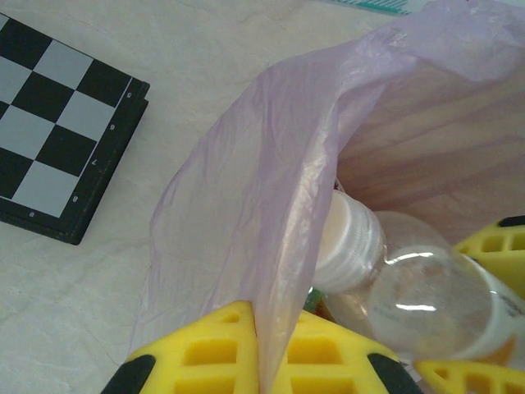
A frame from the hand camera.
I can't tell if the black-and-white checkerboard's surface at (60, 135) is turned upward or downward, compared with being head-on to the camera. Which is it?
up

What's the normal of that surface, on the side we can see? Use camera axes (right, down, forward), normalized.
[0.36, -0.19, -0.91]

